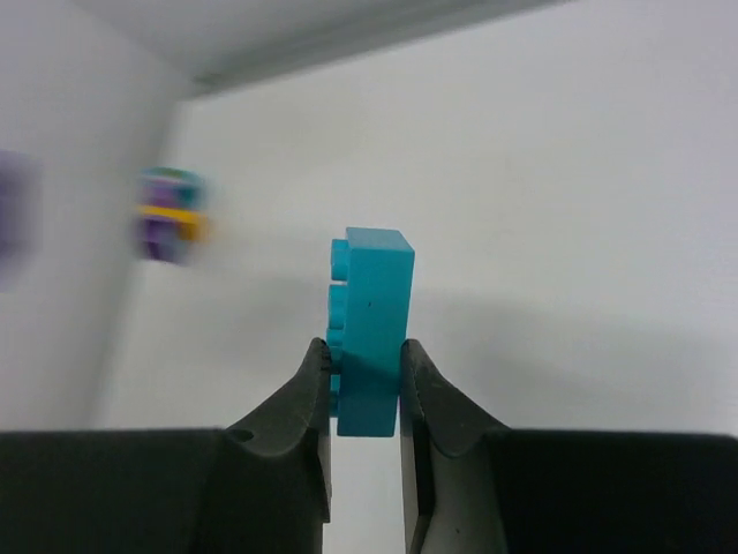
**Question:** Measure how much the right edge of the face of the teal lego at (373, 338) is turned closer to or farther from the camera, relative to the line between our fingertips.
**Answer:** 0 deg.

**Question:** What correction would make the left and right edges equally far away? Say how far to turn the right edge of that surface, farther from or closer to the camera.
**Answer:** 0 deg.

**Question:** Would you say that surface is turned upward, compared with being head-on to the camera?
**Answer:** Nope.

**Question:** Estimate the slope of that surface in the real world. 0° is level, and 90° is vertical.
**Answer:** 40 deg.

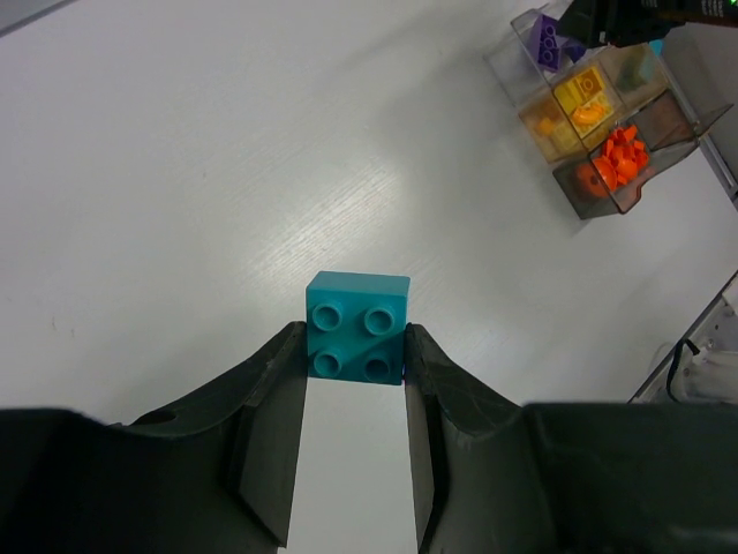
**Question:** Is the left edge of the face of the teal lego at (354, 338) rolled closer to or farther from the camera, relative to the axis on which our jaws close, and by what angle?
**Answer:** Farther by 7 deg.

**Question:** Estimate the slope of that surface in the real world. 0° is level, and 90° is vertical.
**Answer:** 30 deg.

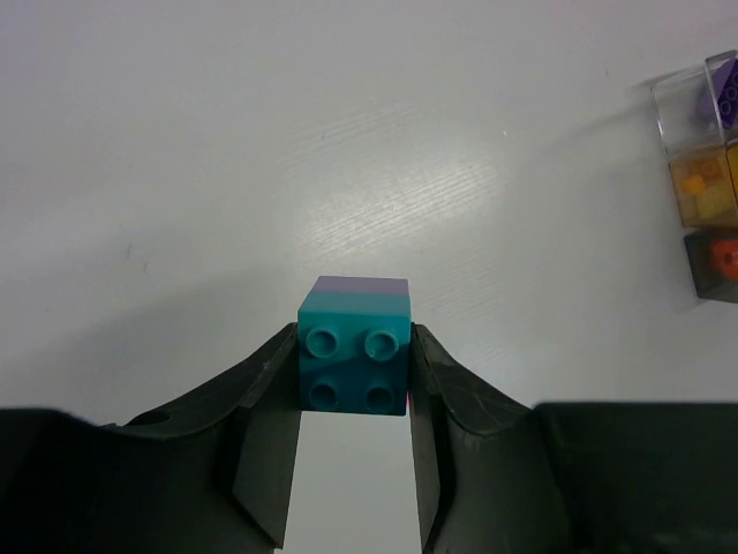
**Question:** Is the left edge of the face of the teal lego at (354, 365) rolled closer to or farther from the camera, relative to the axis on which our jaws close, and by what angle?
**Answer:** Farther by 1 deg.

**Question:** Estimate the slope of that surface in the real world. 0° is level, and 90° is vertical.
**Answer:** 20 deg.

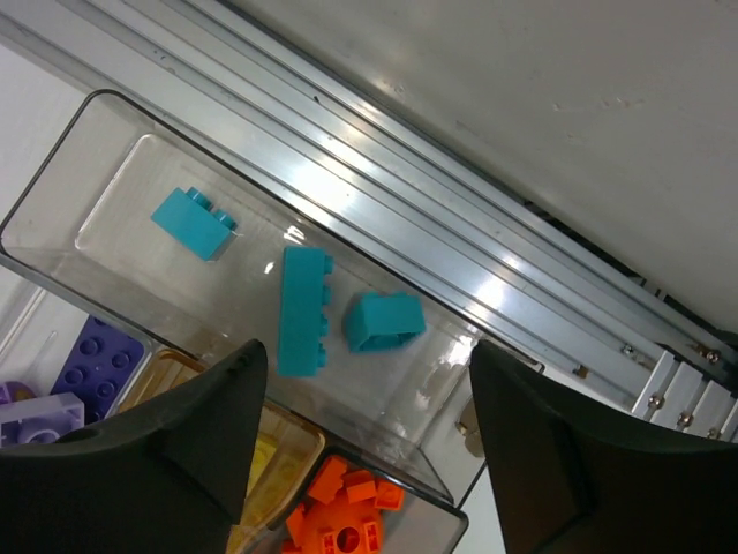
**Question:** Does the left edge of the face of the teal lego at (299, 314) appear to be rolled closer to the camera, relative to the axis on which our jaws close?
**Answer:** Yep.

